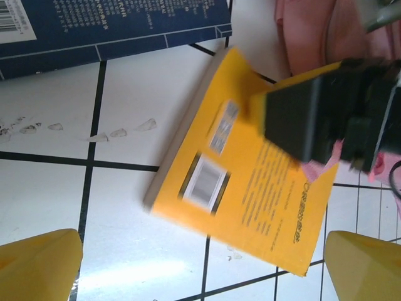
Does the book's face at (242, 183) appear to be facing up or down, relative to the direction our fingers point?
Up

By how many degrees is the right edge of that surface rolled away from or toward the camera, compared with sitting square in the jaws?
35° away

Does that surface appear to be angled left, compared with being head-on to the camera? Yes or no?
No

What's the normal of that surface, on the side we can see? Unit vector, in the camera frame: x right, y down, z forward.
[0.58, 0.01, -0.82]

